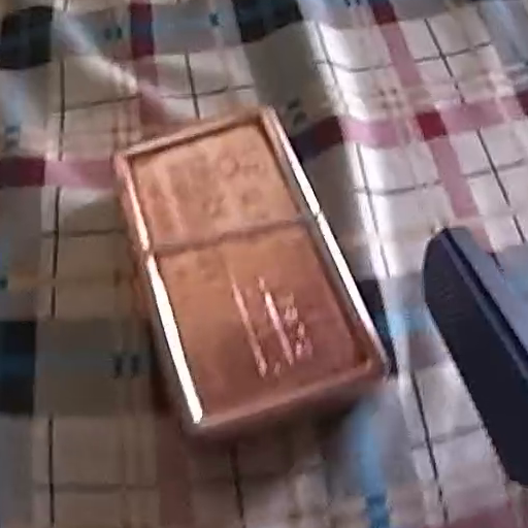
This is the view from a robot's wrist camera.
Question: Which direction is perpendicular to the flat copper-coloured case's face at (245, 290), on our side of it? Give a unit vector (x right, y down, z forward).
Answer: [-0.02, -0.42, -0.91]

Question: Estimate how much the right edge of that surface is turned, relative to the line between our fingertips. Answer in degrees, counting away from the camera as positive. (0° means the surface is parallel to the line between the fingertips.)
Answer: -6

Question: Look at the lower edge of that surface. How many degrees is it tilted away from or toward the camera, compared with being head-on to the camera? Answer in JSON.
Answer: {"direction": "toward", "degrees": 22}

